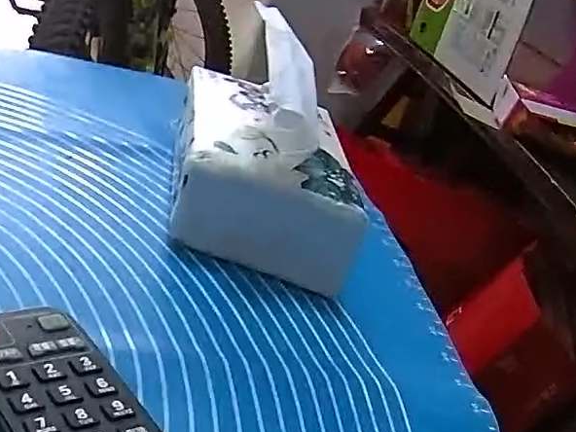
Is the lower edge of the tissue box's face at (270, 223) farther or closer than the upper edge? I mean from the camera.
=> farther
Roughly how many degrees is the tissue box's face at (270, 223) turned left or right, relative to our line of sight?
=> 4 degrees right
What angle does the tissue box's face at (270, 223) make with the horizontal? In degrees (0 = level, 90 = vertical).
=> 88 degrees
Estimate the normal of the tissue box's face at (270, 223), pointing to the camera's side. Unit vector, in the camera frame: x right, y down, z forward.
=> [0.09, 0.44, -0.89]
